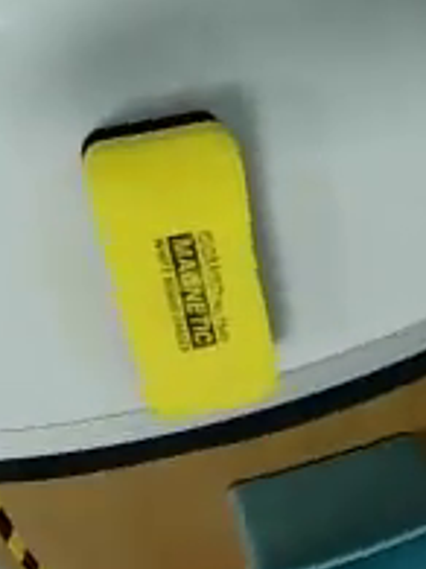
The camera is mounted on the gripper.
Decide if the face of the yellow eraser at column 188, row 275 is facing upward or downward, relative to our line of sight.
Down
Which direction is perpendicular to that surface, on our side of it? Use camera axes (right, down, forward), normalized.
[0.18, 0.46, -0.87]
